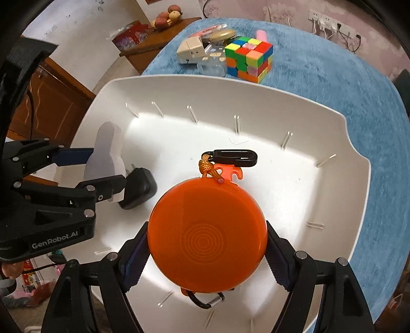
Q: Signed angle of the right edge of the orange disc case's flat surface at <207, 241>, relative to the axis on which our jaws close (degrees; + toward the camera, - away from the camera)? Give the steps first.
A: Normal (right, down, forward): (-0.09, -0.23, -0.97)
Line between the fingertips: (1.00, 0.00, -0.01)
Result: 5
